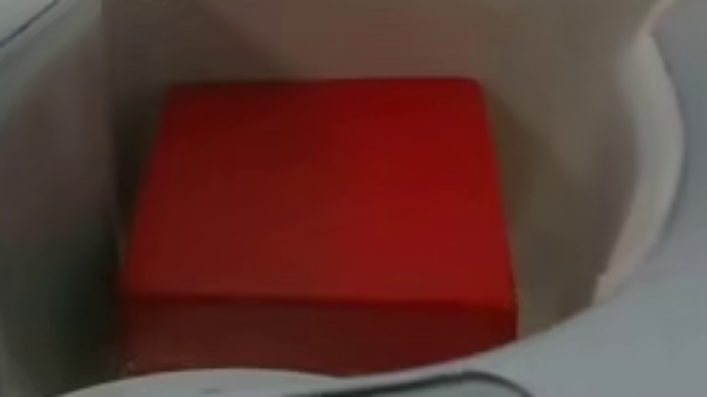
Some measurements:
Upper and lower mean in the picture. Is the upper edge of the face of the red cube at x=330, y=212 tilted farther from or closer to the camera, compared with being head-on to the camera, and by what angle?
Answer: farther from the camera by 46°
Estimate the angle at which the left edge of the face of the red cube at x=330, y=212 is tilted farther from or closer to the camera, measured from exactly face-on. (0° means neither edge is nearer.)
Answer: farther from the camera by 1°
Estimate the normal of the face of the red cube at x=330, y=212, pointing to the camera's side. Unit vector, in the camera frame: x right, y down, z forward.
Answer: (0.01, -0.73, -0.69)
